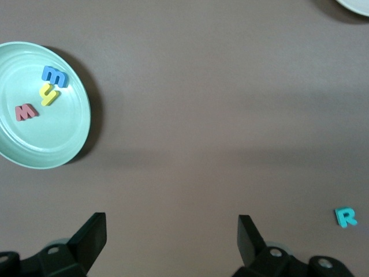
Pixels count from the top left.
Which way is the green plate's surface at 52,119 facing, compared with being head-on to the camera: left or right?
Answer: Left.
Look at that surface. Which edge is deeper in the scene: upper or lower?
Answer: The lower edge.
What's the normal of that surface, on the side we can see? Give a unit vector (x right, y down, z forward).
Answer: [-0.11, 0.23, -0.97]
